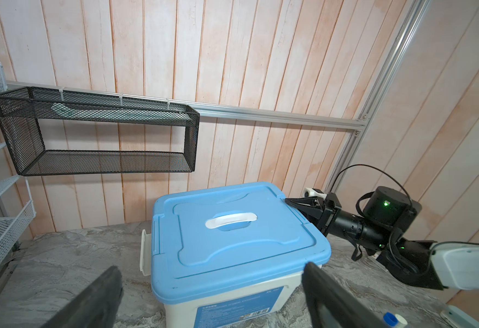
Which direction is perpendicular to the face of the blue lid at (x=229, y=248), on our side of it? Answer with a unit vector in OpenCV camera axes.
(0.10, -0.89, -0.45)

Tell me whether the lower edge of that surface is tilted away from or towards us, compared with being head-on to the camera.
Towards

